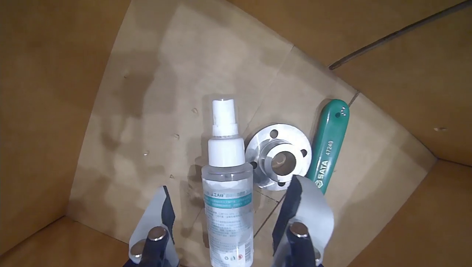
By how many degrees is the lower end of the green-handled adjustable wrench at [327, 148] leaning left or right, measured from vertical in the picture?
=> 15° left
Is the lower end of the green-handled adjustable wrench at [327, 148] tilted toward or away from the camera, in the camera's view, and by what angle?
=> 3° away
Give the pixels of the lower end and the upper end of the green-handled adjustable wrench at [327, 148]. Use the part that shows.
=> [315, 191] and [339, 99]
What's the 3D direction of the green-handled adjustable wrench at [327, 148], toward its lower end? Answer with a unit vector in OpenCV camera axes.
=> [-0.11, 0.99, 0.04]
